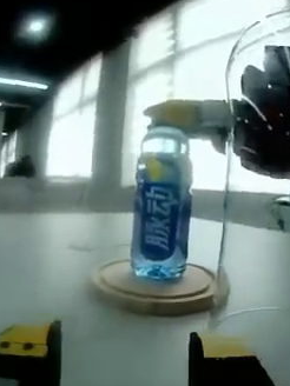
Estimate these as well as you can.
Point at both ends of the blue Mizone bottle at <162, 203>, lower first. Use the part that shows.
<156, 280> and <165, 126>
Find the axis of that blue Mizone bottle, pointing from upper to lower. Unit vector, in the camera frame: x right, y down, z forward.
[-0.05, 1.00, 0.03]
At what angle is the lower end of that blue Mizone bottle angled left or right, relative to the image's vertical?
left by 3°
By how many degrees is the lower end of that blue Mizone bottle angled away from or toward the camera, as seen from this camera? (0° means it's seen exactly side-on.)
away from the camera by 4°
